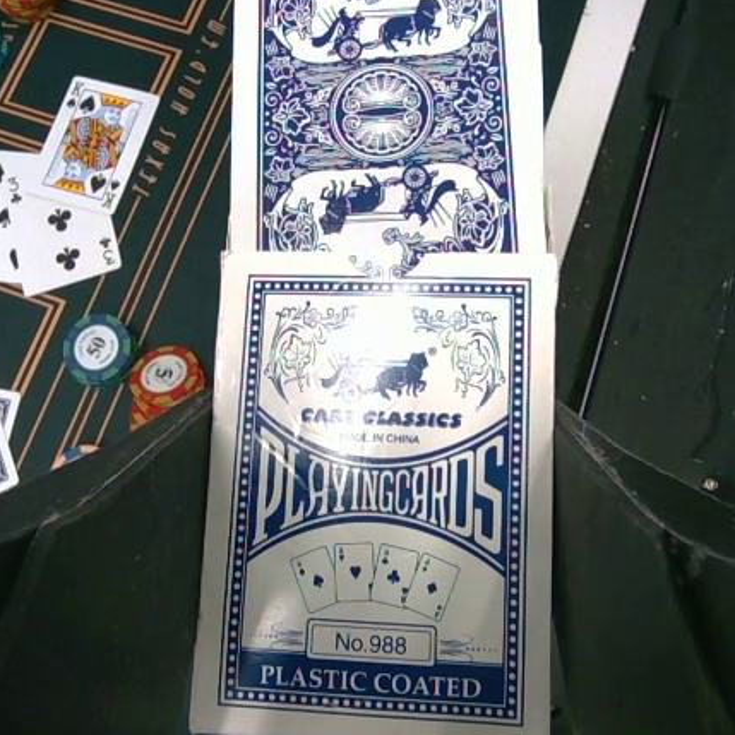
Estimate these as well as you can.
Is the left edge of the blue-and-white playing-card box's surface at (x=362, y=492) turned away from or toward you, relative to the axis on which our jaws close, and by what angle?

away by 5°

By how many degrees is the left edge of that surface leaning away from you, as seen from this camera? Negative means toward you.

9

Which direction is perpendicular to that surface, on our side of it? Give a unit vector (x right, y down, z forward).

[-0.15, -0.13, -0.98]

